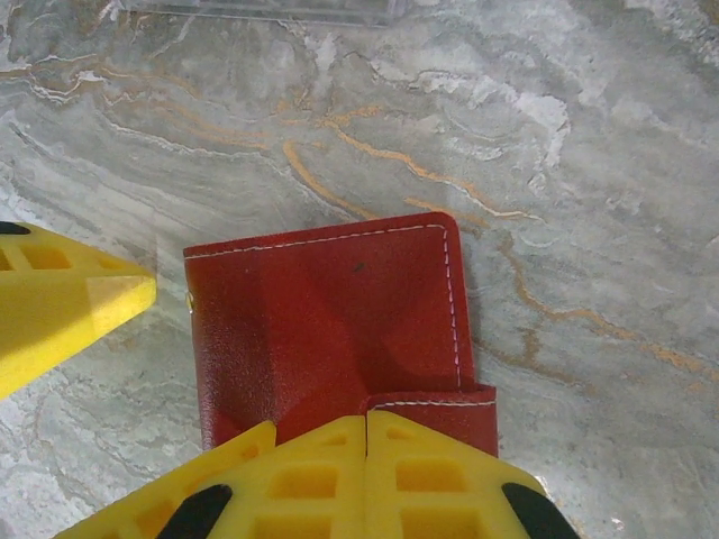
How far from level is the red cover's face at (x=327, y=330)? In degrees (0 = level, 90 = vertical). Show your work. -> Normal (right, down, forward): x=-0.33, y=0.04, z=-0.94
Up: x=-0.29, y=0.06, z=-0.95
Result: 2°
